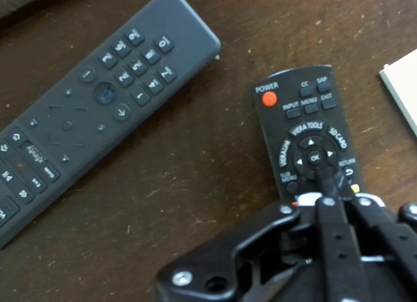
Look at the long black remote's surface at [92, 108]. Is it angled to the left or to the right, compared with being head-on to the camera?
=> left
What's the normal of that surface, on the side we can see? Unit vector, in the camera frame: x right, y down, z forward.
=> [-0.17, 0.01, -0.99]
